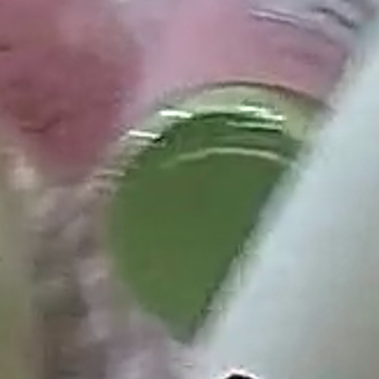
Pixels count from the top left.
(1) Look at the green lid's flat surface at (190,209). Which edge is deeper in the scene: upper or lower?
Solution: Lower.
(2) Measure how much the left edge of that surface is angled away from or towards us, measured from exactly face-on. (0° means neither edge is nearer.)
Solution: 15 degrees away.
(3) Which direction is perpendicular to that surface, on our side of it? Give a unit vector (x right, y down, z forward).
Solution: (-0.21, 0.58, -0.78)
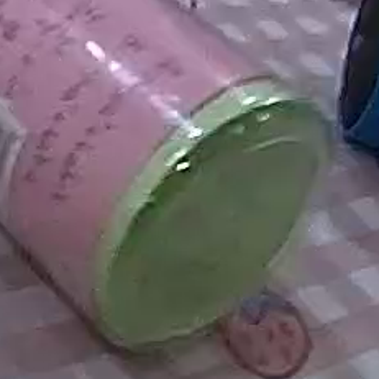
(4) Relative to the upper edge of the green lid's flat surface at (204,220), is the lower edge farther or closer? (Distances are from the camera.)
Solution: Farther.
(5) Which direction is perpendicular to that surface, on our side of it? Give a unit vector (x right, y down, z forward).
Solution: (0.66, 0.54, -0.52)
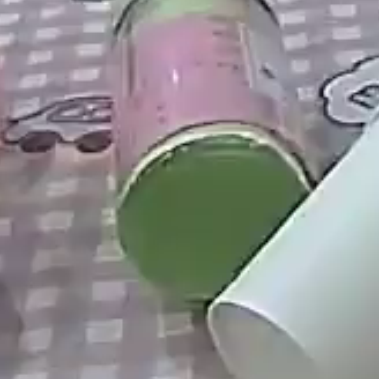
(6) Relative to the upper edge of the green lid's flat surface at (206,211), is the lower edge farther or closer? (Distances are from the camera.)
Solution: Farther.
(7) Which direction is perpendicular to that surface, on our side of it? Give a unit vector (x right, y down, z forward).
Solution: (0.03, 0.47, -0.88)
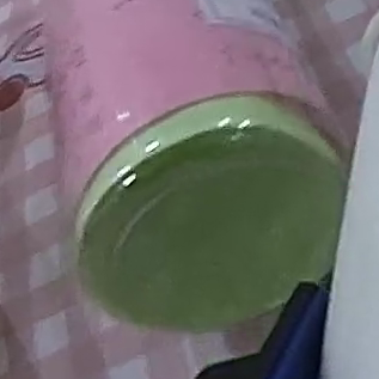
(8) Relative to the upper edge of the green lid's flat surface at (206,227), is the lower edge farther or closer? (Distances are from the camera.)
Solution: Farther.
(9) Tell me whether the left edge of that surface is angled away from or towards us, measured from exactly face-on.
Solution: Towards.
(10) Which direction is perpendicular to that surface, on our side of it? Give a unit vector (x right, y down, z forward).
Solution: (0.20, 0.68, -0.71)
